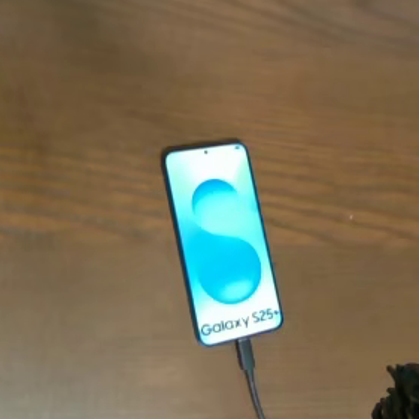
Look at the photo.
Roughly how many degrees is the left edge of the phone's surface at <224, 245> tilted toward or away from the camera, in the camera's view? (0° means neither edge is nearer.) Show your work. Normal (right, down, forward): x=0.34, y=-0.15, z=-0.93
Result: 22° toward
